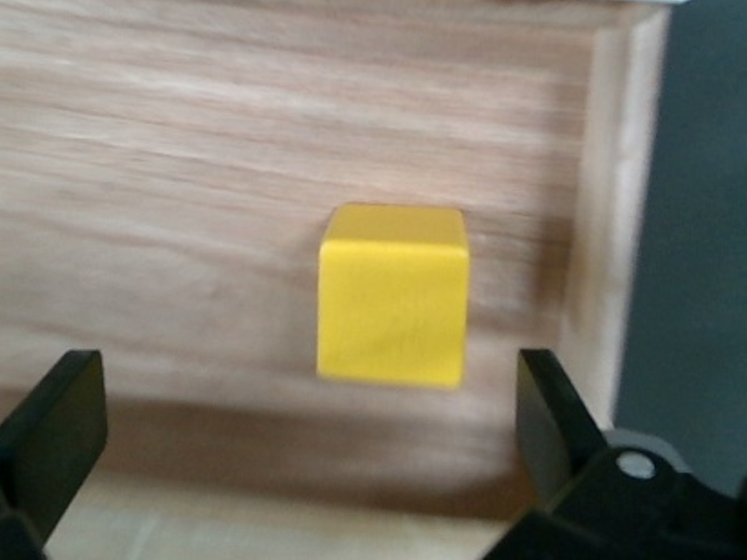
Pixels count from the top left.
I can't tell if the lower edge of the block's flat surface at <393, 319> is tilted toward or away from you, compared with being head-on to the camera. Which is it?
Away.
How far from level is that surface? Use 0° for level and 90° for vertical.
1 degree.
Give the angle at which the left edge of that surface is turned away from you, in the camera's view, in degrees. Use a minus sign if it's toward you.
2
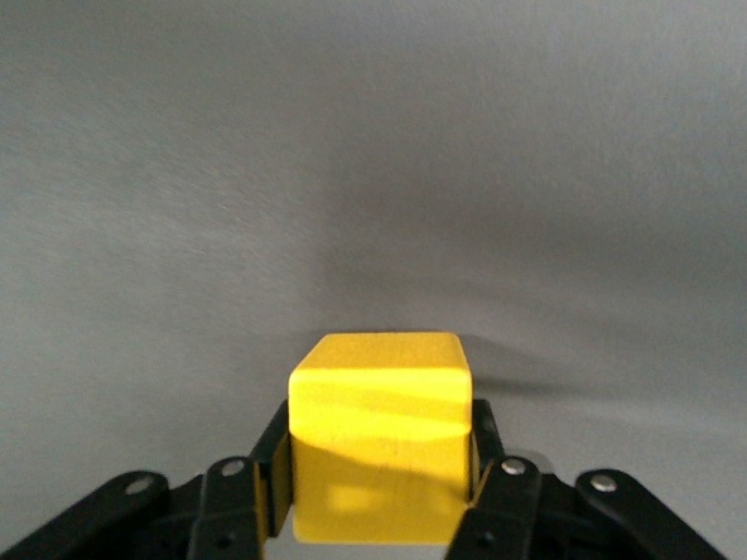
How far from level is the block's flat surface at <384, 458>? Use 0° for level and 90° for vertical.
1 degree.
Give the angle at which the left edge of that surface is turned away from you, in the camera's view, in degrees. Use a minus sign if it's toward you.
4
